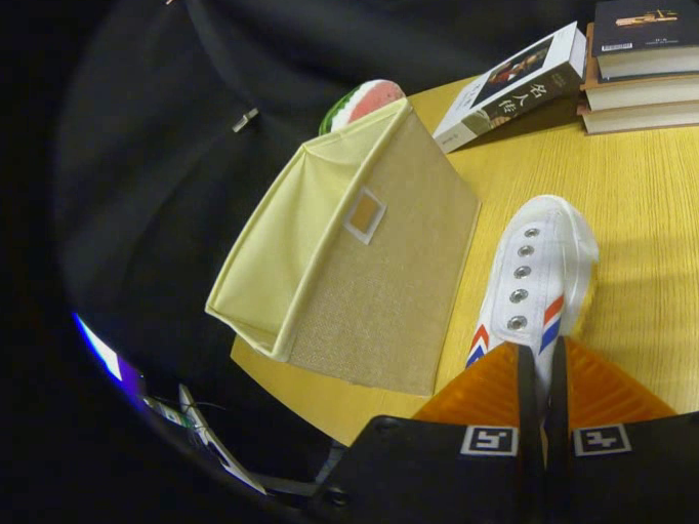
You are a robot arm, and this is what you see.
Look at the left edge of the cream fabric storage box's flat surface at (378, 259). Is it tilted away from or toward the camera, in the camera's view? toward
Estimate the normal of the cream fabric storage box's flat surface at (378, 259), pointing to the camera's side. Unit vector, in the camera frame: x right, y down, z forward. x=0.62, y=0.00, z=-0.78
